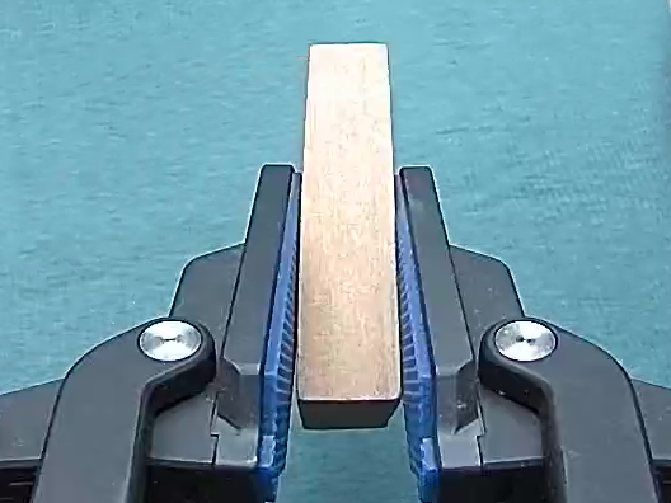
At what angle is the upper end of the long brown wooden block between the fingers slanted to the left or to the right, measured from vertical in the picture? 1 degree to the right
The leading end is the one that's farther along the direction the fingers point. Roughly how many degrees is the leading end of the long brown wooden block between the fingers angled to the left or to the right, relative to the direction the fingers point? 1 degree to the right
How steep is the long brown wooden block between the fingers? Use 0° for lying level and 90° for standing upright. 0 degrees
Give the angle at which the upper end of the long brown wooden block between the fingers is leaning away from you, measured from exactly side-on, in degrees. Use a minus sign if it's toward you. 27
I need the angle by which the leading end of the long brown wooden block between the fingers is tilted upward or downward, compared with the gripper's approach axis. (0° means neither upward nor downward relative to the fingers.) 31 degrees upward
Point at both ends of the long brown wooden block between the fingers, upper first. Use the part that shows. (349, 43) and (345, 429)
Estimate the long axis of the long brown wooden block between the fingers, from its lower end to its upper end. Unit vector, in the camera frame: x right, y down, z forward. x=0.02, y=-0.91, z=0.41
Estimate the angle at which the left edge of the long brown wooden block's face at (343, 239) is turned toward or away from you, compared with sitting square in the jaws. 3 degrees away from me
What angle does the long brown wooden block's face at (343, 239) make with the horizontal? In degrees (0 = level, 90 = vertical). 4 degrees
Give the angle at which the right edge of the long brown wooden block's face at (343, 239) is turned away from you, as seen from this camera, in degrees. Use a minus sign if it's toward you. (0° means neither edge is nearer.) -2
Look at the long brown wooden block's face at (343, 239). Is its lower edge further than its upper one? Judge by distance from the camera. no
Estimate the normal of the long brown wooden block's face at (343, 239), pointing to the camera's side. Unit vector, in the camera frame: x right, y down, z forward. x=-0.04, y=-0.41, z=-0.91
